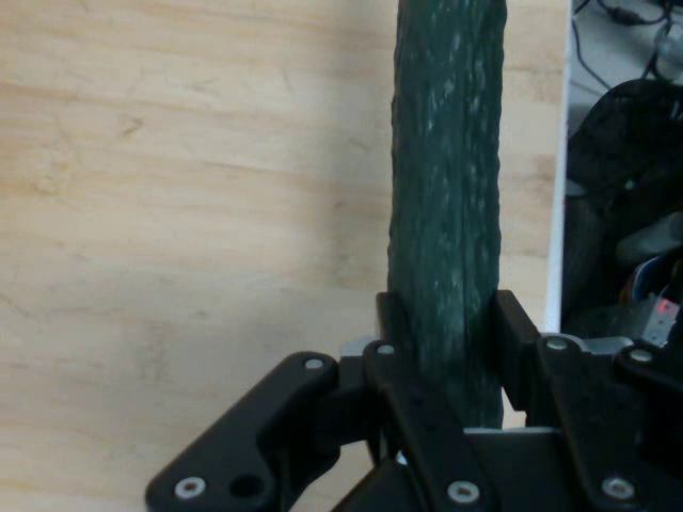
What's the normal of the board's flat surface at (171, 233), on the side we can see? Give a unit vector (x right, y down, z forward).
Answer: [0.03, -0.20, -0.98]
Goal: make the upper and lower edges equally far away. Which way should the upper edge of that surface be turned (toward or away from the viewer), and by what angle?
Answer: Turn it toward the viewer by 14 degrees
